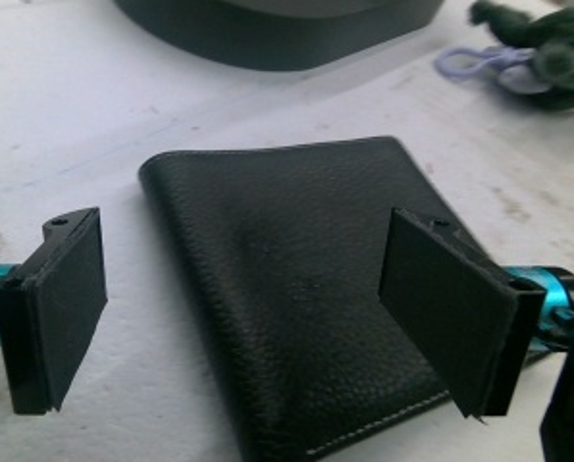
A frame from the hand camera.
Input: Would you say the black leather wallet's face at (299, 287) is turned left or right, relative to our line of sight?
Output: right
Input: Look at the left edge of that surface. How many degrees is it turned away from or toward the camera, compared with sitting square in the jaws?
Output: toward by 14°
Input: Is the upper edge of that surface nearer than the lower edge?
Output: no
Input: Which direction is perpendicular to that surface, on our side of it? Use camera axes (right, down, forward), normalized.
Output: x=0.38, y=-0.59, z=-0.71
